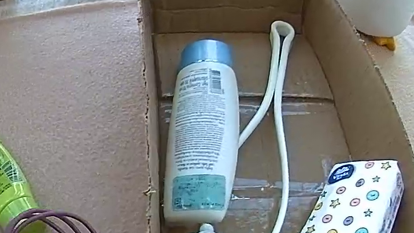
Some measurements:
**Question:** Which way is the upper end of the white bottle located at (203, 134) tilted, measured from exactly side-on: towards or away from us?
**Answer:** away

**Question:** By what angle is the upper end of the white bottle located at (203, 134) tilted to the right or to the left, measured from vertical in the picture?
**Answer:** 4° right

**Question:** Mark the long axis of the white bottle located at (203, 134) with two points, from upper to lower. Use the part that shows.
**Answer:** (205, 39) and (193, 228)

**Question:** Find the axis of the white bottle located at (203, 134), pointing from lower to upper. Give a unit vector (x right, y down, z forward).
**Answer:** [0.05, -0.77, 0.63]

